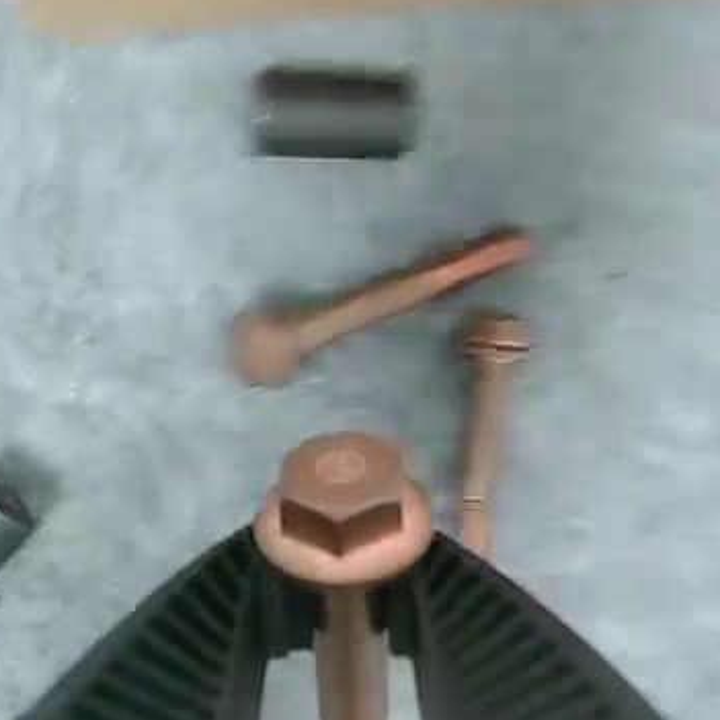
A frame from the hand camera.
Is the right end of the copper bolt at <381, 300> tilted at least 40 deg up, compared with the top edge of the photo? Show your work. Ends: right <529, 237>; left <235, 362>
Result: Nope.
